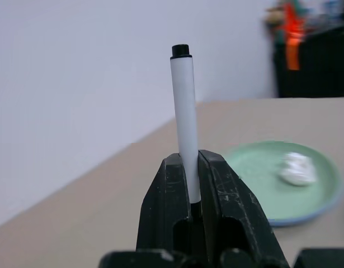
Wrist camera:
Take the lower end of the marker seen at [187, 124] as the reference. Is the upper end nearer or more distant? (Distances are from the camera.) nearer
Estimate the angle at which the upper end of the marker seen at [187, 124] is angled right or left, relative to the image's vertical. 5° left
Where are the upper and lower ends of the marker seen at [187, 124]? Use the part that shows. [179, 44] and [194, 203]
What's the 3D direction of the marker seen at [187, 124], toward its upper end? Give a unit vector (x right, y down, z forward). x=-0.10, y=-0.98, z=-0.17
